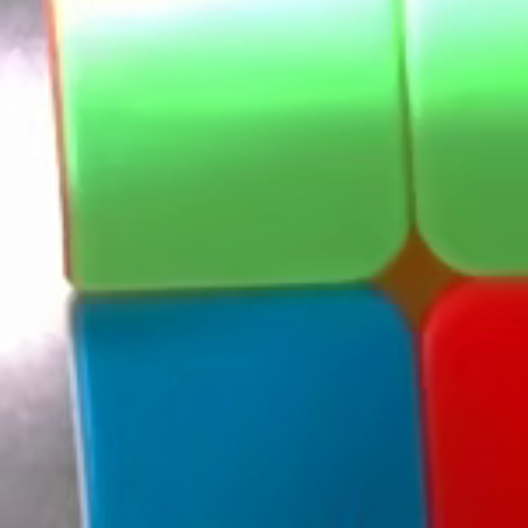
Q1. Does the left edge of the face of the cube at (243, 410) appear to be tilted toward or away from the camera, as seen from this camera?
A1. Away

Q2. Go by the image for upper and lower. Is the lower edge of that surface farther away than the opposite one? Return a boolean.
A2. True

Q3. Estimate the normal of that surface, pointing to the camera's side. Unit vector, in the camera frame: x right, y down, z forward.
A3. (-0.14, 0.29, -0.95)

